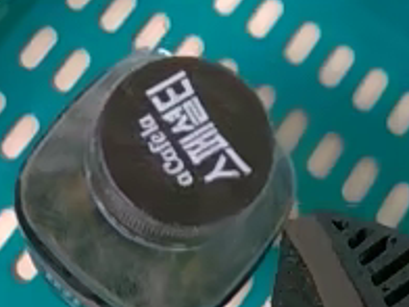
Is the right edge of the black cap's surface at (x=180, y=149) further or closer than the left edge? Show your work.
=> Normal (right, down, forward): (0.20, -0.26, -0.95)
Result: Further.
